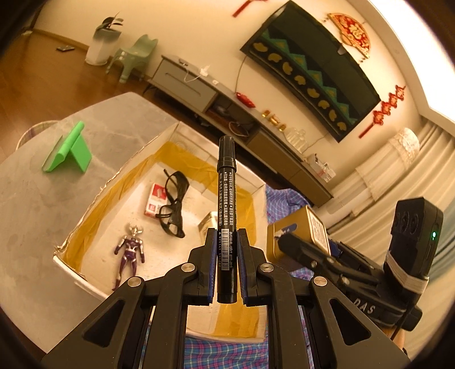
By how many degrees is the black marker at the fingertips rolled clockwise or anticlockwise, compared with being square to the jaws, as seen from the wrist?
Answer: 0°.
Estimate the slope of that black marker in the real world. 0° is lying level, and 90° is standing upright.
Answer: 18°.
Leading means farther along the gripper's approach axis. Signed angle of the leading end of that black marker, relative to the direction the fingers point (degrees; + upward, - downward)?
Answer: 51
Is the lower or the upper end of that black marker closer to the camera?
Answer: The lower end.
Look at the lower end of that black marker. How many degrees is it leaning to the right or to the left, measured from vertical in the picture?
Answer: 0°.
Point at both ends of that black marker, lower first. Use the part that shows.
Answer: (227, 303) and (226, 135)
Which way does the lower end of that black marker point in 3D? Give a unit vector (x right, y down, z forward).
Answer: x=0.01, y=0.91, z=-0.42
